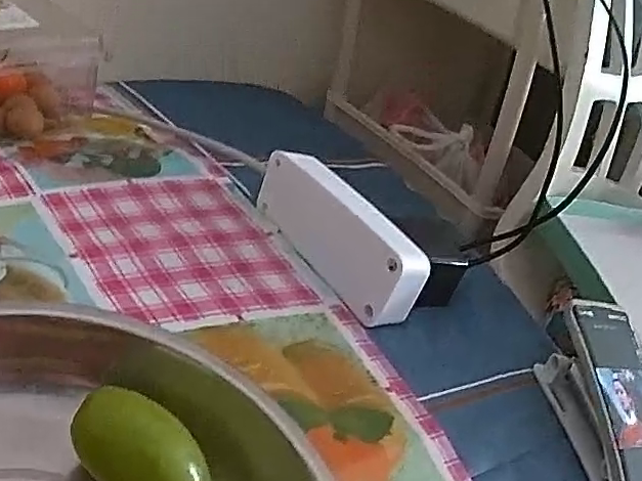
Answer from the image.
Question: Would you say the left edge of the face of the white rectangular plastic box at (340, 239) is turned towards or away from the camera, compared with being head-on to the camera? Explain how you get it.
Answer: Normal (right, down, forward): x=-0.67, y=0.00, z=-0.74
Result: away

